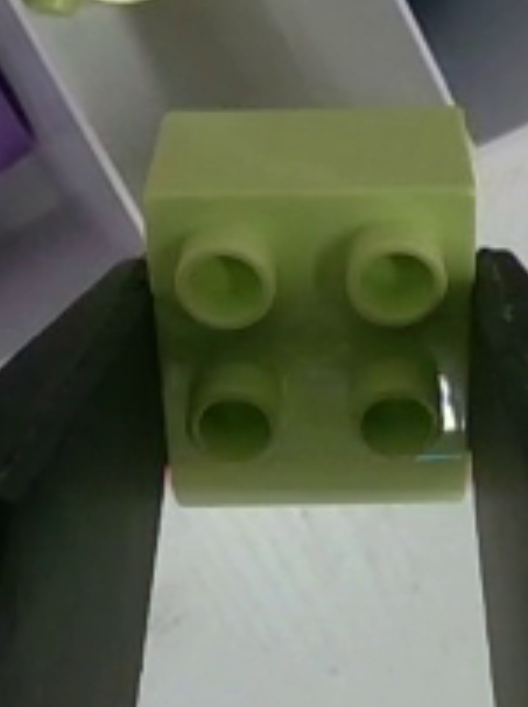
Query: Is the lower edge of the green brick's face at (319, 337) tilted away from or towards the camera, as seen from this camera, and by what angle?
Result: away from the camera by 32 degrees
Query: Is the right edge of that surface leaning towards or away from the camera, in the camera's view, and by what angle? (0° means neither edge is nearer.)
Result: towards the camera by 1 degree
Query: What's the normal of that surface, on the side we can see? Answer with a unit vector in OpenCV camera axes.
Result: (-0.04, 0.54, -0.84)
